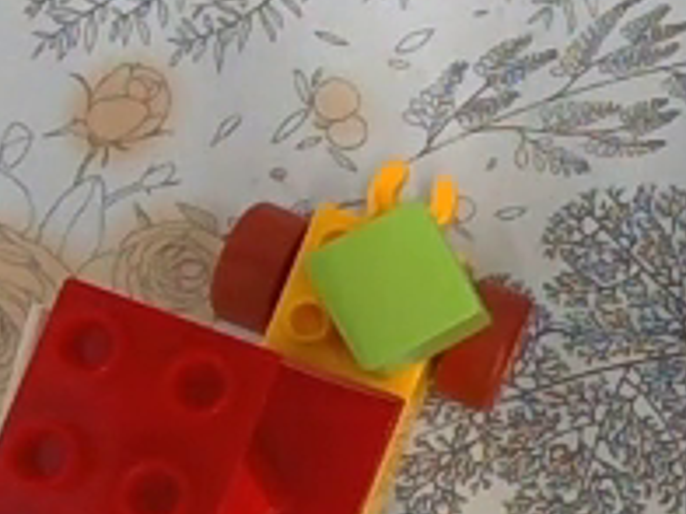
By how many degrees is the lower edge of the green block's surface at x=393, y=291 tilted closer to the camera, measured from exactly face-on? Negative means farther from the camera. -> 6
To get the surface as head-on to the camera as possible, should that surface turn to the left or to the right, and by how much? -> turn it 2° right
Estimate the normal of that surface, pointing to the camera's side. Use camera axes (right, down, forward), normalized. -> x=-0.06, y=-0.13, z=-0.99
